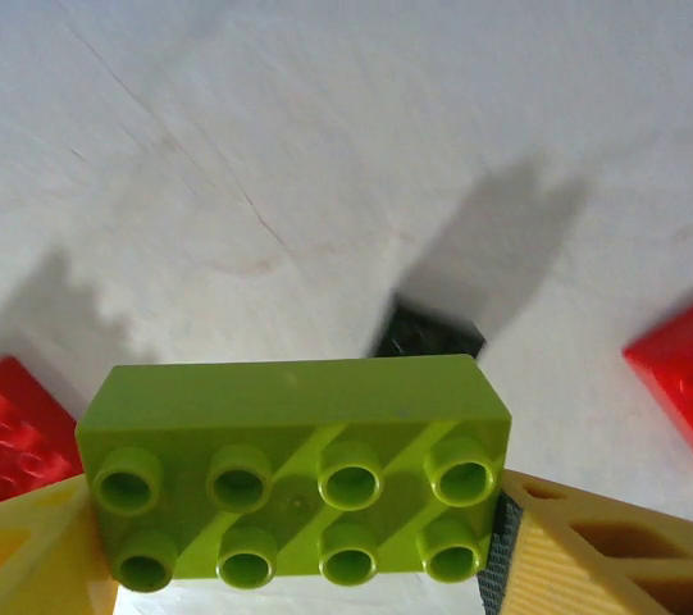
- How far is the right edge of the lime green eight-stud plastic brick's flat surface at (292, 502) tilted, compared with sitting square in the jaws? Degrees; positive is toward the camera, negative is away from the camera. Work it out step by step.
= Normal (right, down, forward): x=0.13, y=0.35, z=-0.93
Line between the fingertips: x=1.00, y=-0.01, z=0.10
Result: -2
